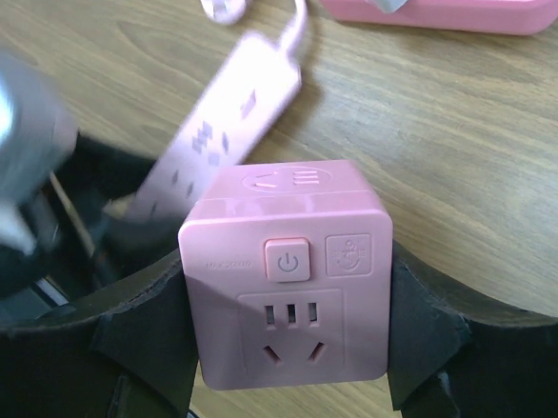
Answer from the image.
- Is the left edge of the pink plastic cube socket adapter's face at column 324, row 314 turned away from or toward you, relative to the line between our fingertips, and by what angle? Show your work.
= Normal (right, down, forward): (-0.02, 0.29, -0.96)
Line between the fingertips: (1.00, -0.01, -0.08)
Result: 3 deg toward me
